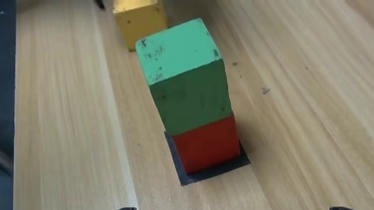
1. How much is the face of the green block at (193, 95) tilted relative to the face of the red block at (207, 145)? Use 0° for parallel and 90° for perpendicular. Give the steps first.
Normal (right, down, forward): x=0.23, y=0.59, z=-0.77
Other normal: x=0.23, y=0.56, z=-0.79
Result: 2°
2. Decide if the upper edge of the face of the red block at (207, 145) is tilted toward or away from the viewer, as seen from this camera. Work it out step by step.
Normal (right, down, forward): x=0.23, y=0.56, z=-0.79
Result: Toward the viewer
